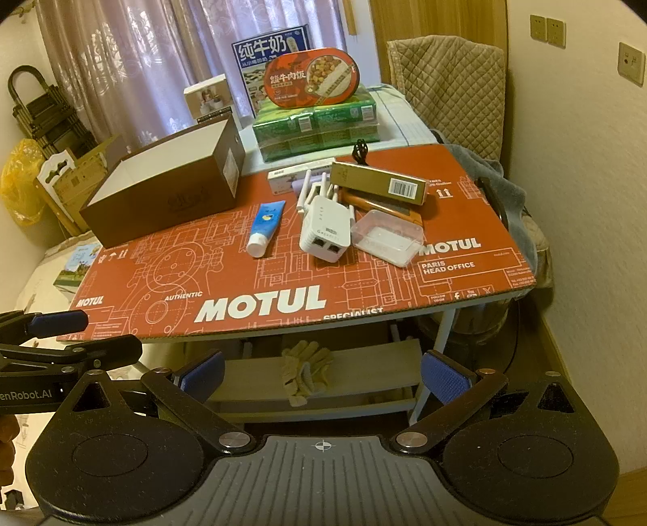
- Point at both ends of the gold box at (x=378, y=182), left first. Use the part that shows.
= (x=330, y=170) and (x=425, y=196)
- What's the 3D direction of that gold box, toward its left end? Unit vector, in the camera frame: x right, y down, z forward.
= (-0.89, -0.32, 0.33)
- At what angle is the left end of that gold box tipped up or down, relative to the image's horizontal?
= 15° up
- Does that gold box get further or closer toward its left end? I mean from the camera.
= further
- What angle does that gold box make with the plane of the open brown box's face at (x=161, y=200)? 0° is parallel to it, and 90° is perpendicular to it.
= 34°
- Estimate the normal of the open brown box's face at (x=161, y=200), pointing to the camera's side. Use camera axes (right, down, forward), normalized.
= (0.12, 0.72, -0.69)
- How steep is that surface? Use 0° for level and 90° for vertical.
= 89°
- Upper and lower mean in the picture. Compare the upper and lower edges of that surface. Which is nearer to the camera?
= the upper edge
